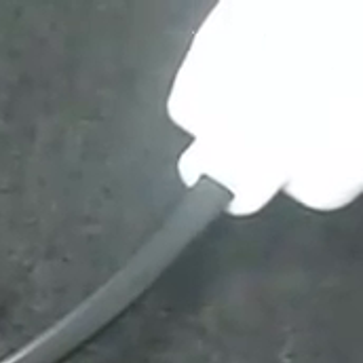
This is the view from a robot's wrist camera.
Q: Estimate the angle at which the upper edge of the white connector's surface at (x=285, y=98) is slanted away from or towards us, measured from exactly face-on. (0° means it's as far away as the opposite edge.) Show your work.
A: Normal (right, down, forward): [-0.01, 0.17, -0.99]
Result: 6° towards us
